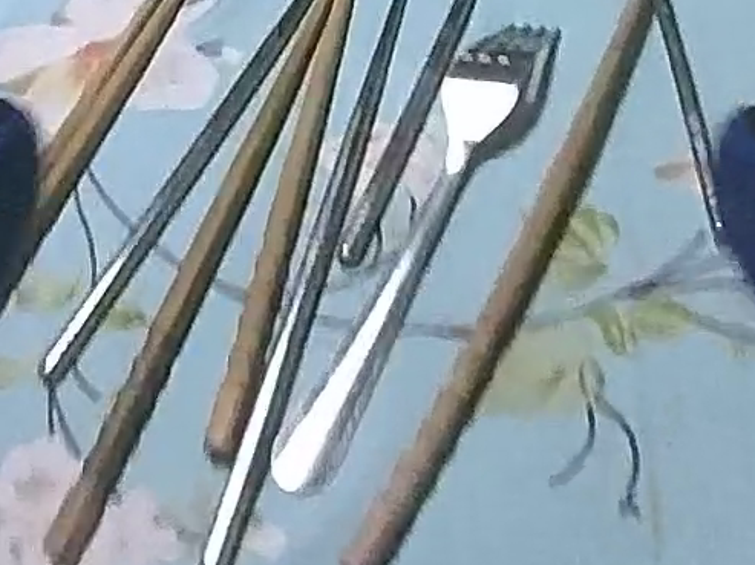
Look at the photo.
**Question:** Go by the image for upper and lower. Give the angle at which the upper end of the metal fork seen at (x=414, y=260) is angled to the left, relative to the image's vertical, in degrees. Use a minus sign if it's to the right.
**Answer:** -27

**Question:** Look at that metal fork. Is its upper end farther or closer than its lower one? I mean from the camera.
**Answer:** farther

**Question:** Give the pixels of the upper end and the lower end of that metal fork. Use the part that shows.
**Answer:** (x=529, y=19) and (x=289, y=493)

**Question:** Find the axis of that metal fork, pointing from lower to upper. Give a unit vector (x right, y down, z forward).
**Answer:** [0.40, -0.78, 0.48]

